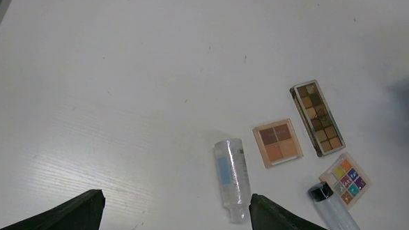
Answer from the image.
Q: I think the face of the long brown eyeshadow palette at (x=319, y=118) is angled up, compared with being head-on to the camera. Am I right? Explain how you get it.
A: Normal (right, down, forward): x=0.24, y=-0.34, z=-0.91
Result: Yes.
